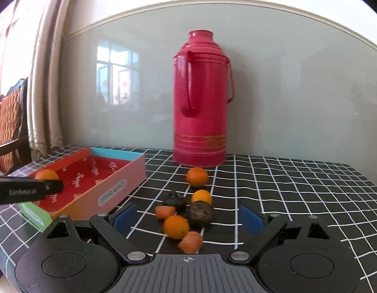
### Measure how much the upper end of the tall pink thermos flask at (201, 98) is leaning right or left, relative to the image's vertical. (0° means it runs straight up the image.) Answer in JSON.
{"direction": "right", "degrees": 4}

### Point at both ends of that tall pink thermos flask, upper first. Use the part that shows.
(205, 29) and (196, 167)

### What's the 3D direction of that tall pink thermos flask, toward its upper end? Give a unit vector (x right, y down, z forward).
(0.05, -0.95, -0.30)

